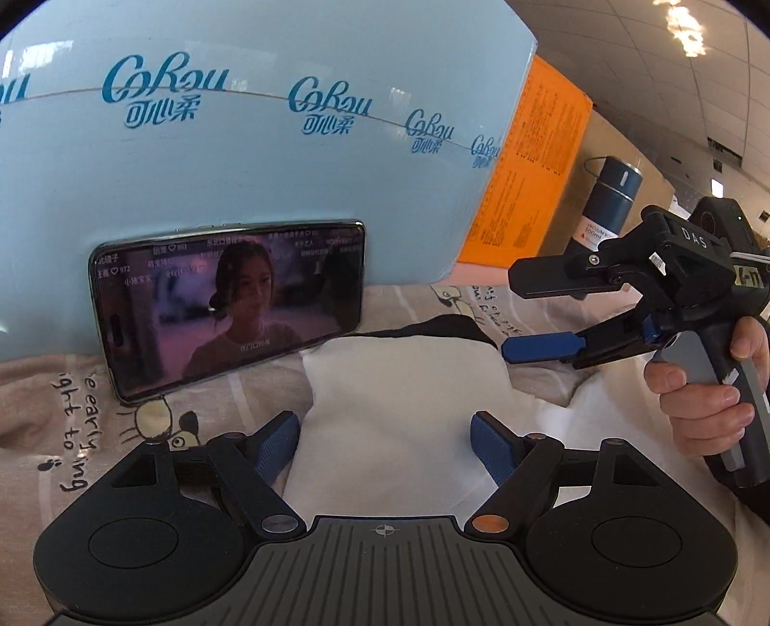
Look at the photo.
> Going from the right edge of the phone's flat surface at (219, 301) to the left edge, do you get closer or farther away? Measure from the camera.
Closer.
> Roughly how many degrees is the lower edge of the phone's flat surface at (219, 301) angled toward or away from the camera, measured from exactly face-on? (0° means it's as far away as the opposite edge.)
Away by 13°.
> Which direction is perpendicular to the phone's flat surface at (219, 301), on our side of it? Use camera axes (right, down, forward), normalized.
x=0.74, y=0.24, z=-0.63
